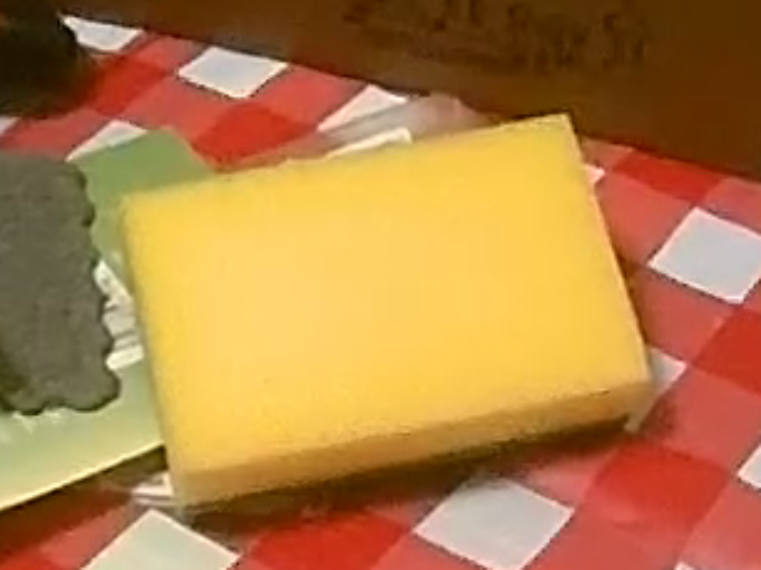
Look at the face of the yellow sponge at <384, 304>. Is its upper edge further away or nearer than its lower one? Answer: further away
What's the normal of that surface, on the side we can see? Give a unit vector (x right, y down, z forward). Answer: [0.06, -0.35, -0.93]
